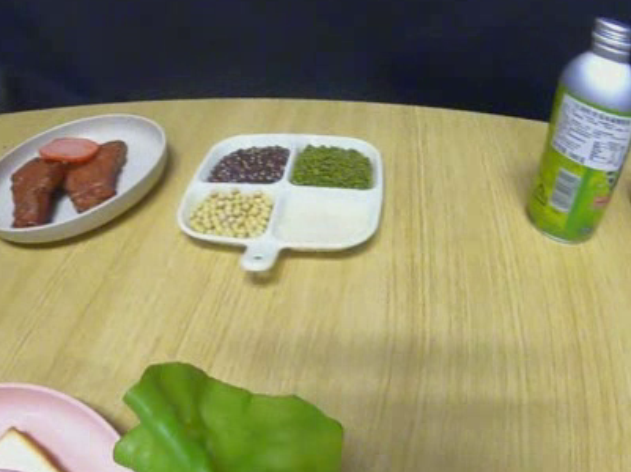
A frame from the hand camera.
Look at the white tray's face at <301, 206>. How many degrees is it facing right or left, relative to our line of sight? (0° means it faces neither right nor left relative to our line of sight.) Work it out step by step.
Normal (right, down, forward): x=-0.05, y=-0.72, z=-0.69
Result: 7 degrees left
